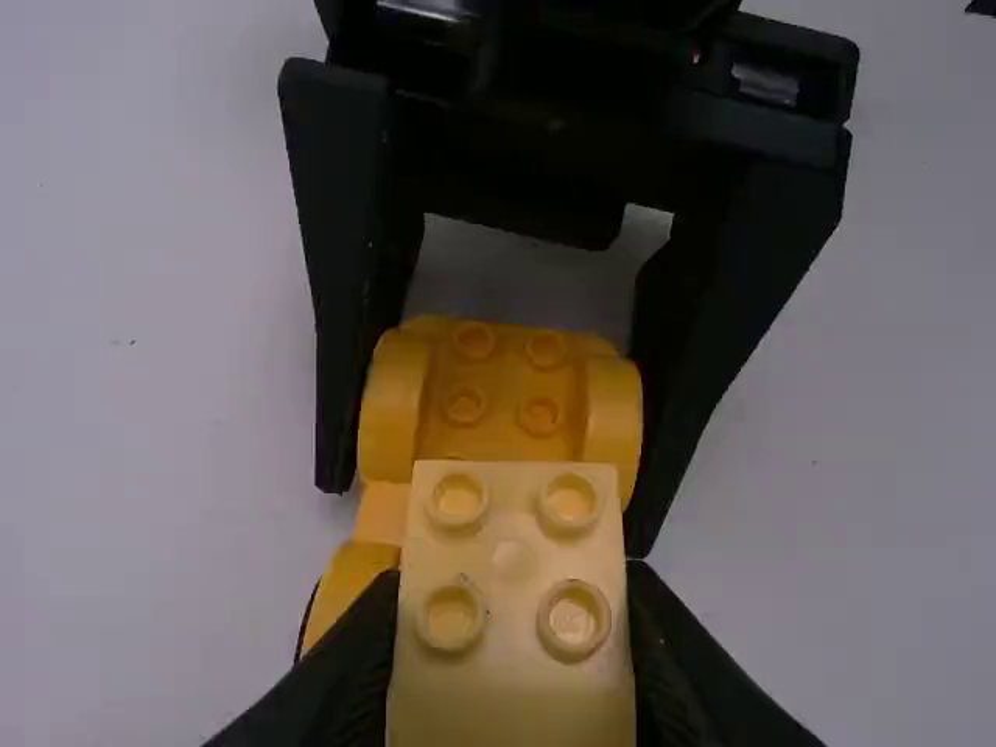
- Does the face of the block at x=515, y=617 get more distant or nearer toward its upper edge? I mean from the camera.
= more distant
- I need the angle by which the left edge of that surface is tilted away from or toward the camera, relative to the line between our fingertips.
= 0 degrees
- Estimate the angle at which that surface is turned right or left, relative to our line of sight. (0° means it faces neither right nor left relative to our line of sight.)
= 0 degrees
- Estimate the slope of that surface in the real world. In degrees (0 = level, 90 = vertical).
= 5 degrees
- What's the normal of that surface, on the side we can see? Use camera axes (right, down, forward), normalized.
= (-0.02, -0.50, -0.87)
